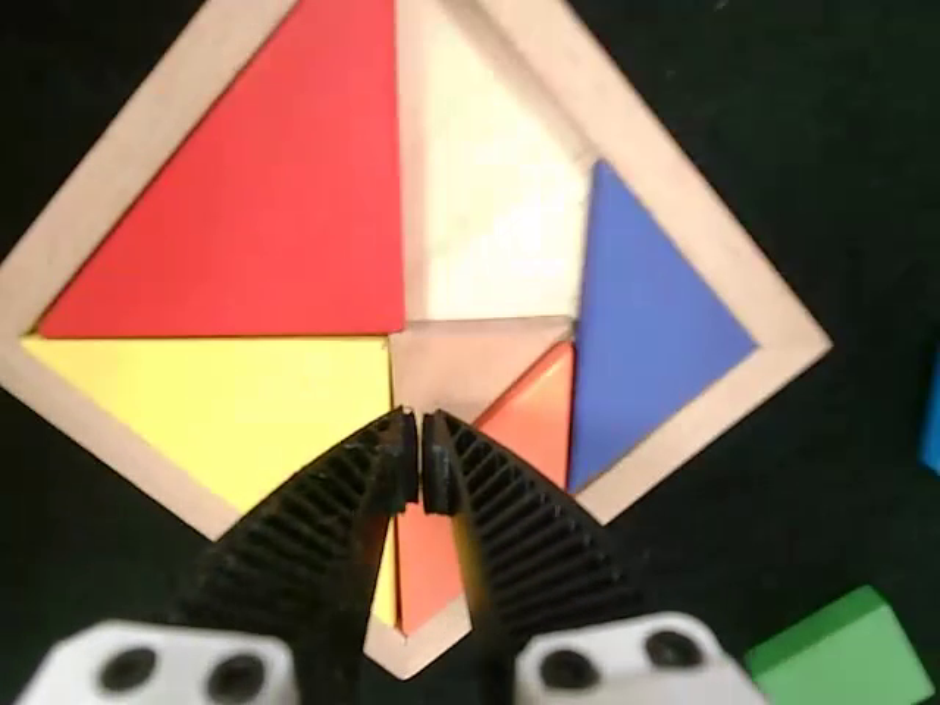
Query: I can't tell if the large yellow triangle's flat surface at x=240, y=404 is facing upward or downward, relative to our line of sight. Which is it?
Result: down
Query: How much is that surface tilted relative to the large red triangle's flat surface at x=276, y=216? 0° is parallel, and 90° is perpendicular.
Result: 1 deg
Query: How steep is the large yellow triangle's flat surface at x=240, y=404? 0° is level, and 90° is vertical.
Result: 1 deg
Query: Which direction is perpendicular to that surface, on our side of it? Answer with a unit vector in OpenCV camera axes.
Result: (0.08, 0.33, -0.94)
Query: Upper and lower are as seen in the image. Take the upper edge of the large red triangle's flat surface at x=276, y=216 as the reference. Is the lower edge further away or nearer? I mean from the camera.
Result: further away
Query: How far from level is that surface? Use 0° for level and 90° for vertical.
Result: 2 deg
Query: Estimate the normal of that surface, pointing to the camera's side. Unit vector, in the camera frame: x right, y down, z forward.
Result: (0.07, 0.34, -0.94)
